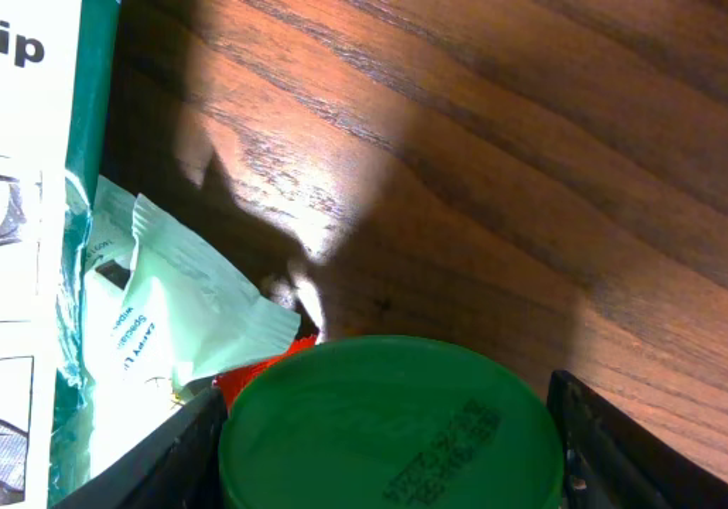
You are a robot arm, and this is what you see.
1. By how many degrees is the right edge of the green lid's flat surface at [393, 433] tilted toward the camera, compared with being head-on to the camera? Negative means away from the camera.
-6
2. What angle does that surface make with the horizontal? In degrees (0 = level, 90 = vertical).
73°
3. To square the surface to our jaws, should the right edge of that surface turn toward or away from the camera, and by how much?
Turn it 4° toward the camera
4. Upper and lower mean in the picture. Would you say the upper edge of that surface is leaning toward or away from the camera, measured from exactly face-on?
Away from the camera
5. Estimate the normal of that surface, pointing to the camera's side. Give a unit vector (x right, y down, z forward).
(0.05, -0.80, -0.60)
